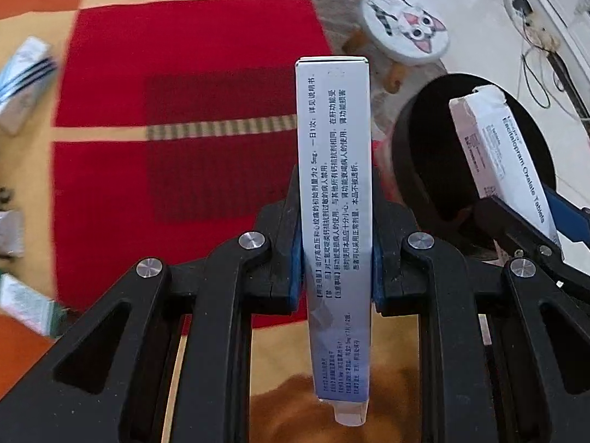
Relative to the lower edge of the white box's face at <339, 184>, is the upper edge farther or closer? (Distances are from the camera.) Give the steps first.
Normal (right, down, forward): x=-0.16, y=0.33, z=-0.93
Result: Closer.
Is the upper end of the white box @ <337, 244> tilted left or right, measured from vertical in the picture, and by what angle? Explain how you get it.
Ends: upper <332, 57>; lower <342, 425>
Result: Left by 2°.
